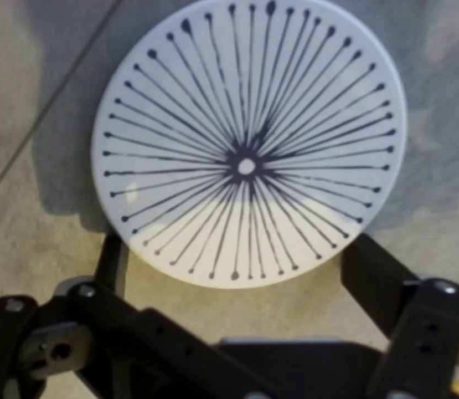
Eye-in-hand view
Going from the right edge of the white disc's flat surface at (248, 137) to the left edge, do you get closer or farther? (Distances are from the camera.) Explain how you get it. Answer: Normal (right, down, forward): (0.15, 0.37, -0.92)
Result: closer
